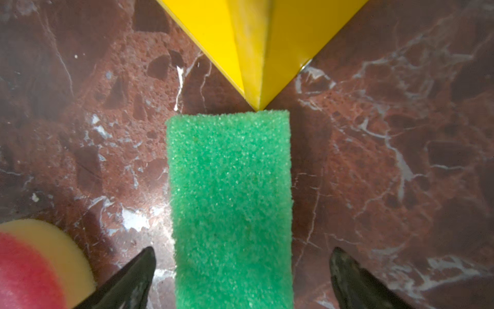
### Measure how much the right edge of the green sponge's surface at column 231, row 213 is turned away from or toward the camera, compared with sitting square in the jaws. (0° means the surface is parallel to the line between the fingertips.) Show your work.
Normal (right, down, forward): [-0.03, 0.03, -1.00]
Line between the fingertips: [1.00, 0.00, 0.05]
Result: 4° toward

